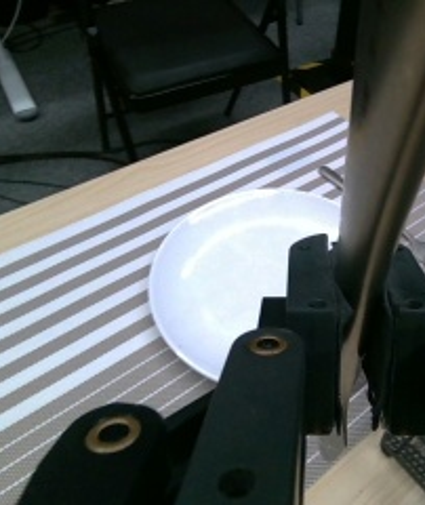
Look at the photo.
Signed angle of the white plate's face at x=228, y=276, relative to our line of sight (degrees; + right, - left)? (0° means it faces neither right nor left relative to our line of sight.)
-3
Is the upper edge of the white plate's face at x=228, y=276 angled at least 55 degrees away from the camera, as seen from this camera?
no
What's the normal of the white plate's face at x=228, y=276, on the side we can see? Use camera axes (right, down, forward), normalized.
x=-0.06, y=-0.62, z=-0.78
